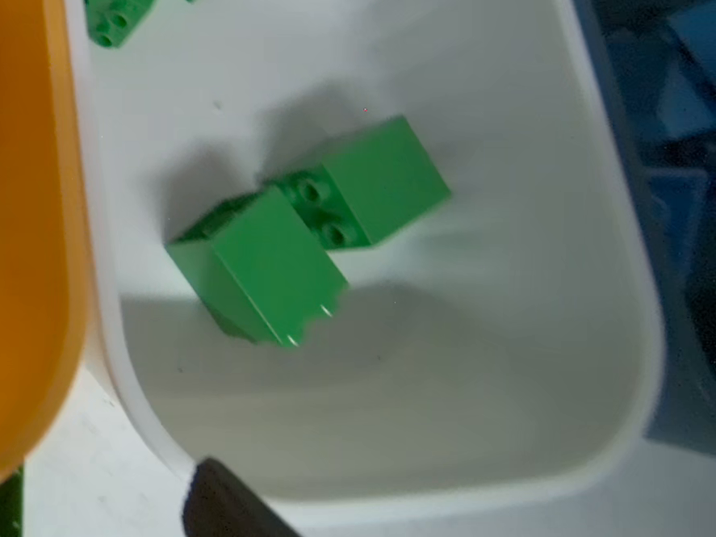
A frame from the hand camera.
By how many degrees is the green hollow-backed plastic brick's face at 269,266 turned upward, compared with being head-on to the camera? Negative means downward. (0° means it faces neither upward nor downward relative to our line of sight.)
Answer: 3
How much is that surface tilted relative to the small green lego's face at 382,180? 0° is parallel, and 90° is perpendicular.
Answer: 2°
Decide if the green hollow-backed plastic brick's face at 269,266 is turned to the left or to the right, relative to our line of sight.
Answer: To the right
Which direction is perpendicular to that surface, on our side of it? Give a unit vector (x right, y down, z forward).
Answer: [0.64, -0.05, -0.77]
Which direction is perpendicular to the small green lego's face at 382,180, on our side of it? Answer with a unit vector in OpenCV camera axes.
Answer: [0.66, -0.07, -0.74]
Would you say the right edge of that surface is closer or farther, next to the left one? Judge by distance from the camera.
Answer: Farther
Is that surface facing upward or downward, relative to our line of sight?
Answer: Upward
